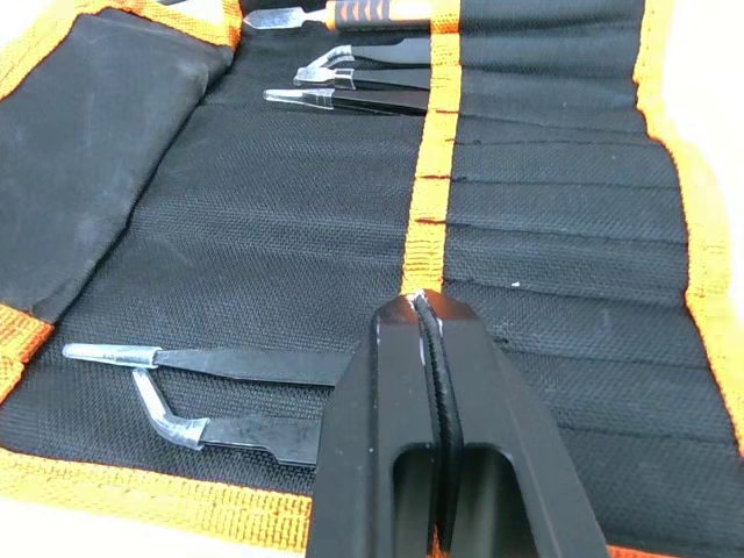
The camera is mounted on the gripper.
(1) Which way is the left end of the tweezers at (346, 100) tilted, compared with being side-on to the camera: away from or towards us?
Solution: away
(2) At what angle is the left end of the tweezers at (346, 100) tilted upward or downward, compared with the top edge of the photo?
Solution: 4 degrees up
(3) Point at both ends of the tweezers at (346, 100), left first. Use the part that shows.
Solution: (264, 95) and (427, 105)
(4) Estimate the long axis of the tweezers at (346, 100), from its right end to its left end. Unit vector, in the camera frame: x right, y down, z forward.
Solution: x=-0.97, y=-0.13, z=0.19
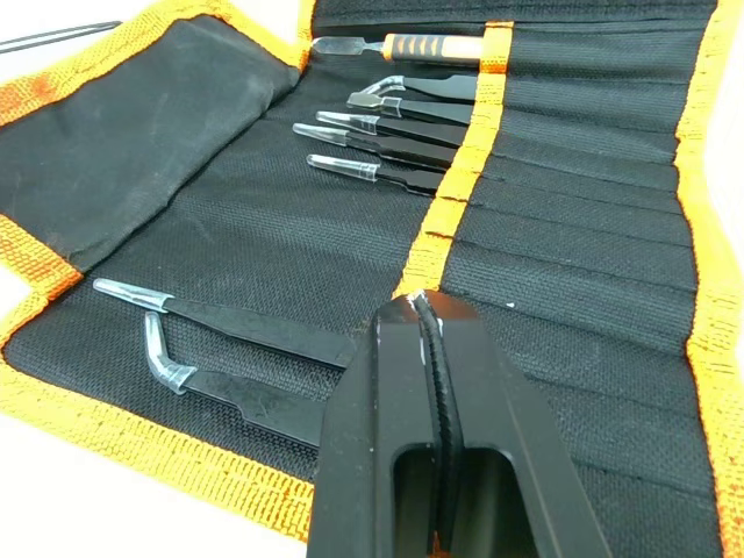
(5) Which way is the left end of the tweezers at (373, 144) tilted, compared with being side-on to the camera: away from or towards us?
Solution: away
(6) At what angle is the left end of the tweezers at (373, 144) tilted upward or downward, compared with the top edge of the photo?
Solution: 12 degrees up
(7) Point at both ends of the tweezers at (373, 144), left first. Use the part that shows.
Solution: (293, 127) and (453, 160)
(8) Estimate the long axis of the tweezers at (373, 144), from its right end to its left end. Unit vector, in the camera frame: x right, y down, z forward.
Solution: x=-0.88, y=-0.29, z=0.38
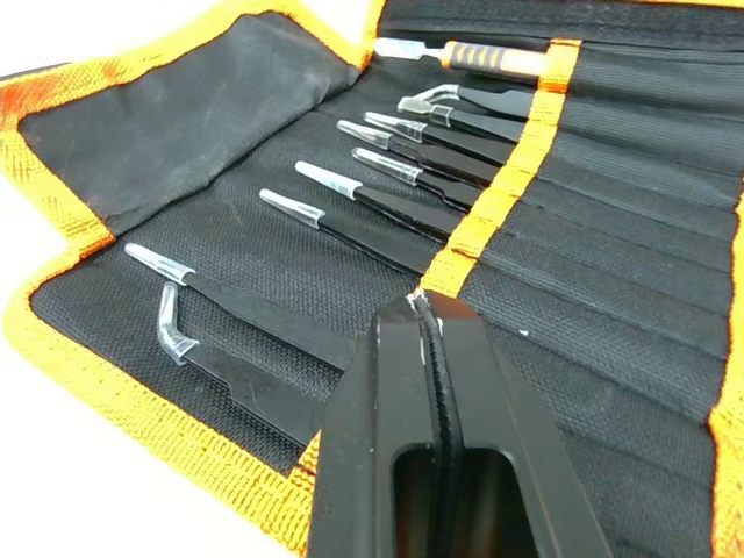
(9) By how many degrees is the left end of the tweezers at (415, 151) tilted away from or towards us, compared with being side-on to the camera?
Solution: 28 degrees away
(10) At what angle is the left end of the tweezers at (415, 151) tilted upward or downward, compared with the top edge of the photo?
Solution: 19 degrees up
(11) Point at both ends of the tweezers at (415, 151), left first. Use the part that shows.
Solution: (337, 124) and (494, 178)
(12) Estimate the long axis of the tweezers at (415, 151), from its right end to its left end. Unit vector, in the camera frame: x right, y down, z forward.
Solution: x=-0.80, y=-0.41, z=0.44
